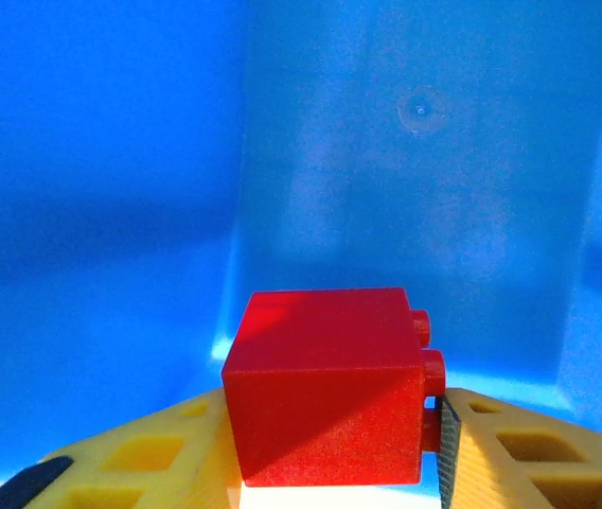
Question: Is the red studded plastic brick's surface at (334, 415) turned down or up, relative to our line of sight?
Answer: Down.

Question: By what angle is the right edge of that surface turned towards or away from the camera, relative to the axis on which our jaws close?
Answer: Away from the camera by 2°.

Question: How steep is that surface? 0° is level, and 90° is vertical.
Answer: 17°.

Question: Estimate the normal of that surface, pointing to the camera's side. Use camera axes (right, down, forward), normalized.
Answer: x=-0.05, y=0.36, z=-0.93

